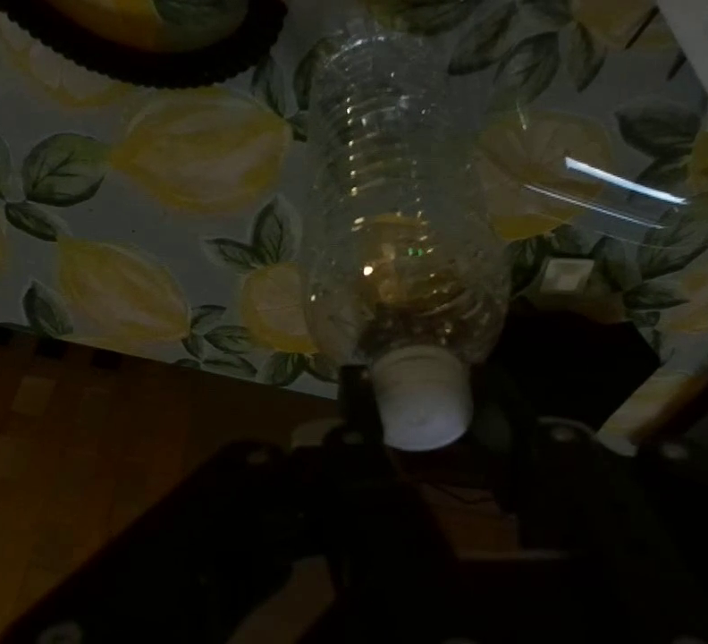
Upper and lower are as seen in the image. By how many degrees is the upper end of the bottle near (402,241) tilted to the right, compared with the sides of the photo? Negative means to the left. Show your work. Ends: upper (370,19); lower (432,449)
Result: -8
